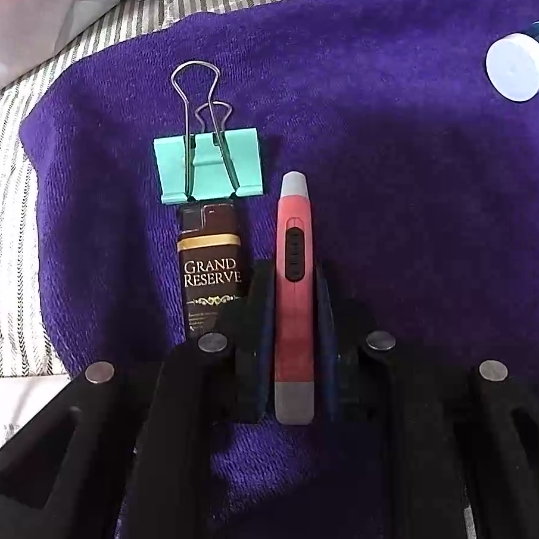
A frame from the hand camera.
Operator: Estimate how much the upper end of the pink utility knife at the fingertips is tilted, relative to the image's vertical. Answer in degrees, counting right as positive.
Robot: -1
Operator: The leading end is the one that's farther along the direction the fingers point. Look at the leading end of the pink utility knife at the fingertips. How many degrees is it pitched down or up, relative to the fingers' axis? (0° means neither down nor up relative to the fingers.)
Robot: 42° up
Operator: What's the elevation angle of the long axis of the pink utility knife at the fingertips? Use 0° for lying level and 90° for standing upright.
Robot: 2°
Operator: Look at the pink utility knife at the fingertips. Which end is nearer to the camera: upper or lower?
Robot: the lower end
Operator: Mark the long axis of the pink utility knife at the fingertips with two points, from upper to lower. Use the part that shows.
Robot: x=292, y=171 and x=295, y=424
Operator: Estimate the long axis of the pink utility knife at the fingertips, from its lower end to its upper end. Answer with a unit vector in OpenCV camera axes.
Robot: [0.02, -0.95, 0.32]
